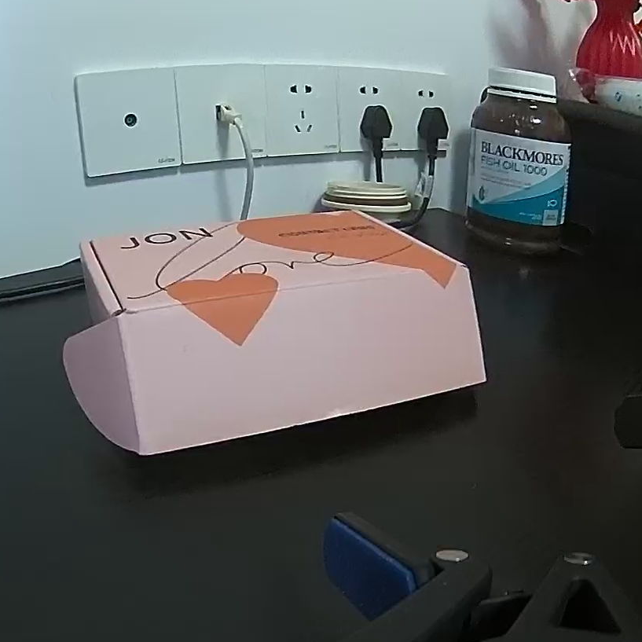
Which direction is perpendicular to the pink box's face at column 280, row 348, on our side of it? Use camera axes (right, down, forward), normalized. x=0.43, y=-0.09, z=-0.90
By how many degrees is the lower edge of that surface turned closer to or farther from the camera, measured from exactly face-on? Closer by 3 deg.
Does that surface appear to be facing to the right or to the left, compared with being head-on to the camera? Right.
